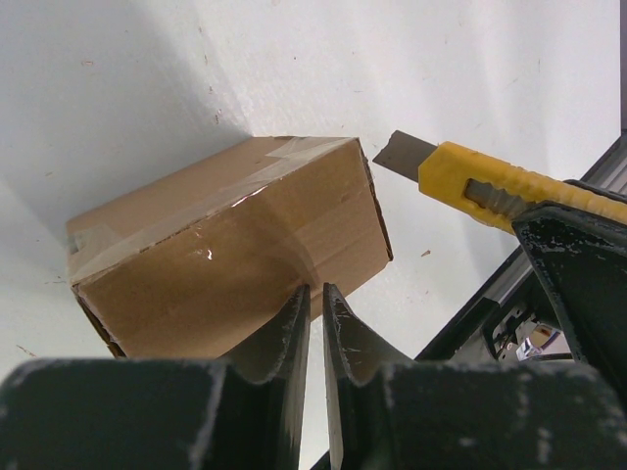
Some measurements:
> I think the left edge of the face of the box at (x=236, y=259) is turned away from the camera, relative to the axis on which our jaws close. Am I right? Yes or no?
No
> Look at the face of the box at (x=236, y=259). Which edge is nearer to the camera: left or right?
The left edge
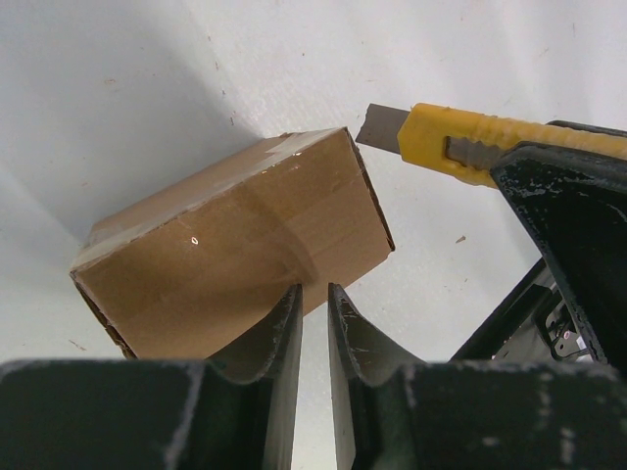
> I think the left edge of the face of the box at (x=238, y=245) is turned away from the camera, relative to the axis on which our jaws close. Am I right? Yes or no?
No
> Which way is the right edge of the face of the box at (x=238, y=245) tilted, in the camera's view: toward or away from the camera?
Away from the camera
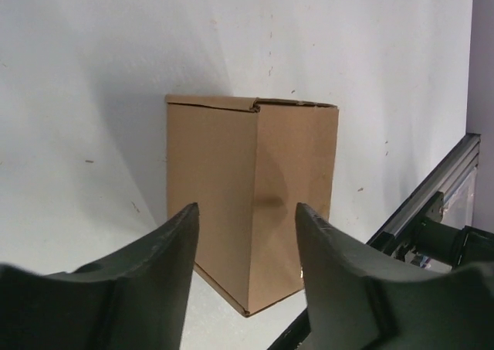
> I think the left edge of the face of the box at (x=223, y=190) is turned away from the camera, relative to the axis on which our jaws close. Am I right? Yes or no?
Yes
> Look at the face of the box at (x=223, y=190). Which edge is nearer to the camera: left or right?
The right edge
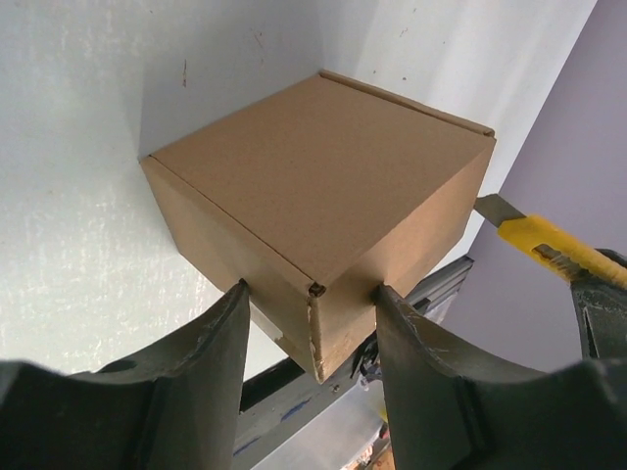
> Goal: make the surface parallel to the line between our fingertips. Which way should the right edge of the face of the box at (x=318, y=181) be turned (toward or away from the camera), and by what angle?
Turn it 1° away from the camera
